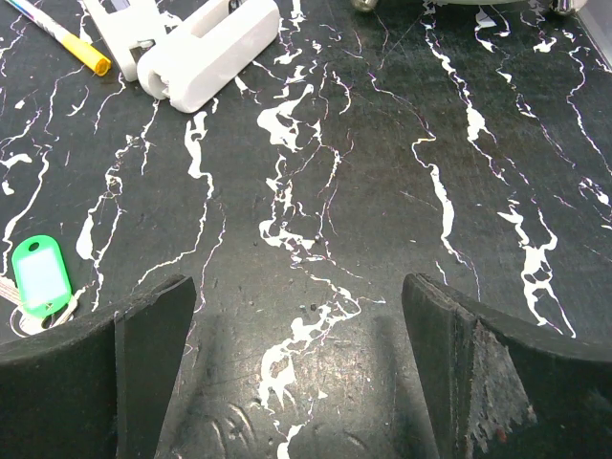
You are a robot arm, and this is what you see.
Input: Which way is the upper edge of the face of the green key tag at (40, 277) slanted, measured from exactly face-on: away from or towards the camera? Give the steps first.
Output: Normal (right, down, forward): x=0.00, y=-0.50, z=-0.86
Result: Away
